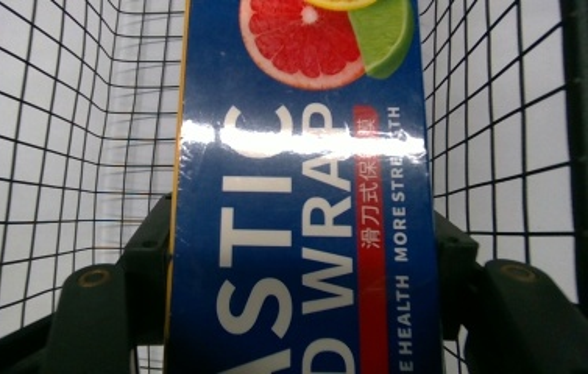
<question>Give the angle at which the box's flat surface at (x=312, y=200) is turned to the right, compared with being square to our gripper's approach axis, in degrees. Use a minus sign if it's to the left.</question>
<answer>-2</answer>
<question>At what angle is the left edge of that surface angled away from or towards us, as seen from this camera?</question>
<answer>Towards us by 8 degrees</answer>
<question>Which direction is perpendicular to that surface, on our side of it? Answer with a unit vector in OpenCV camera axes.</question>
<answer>(0.09, -0.13, -0.99)</answer>
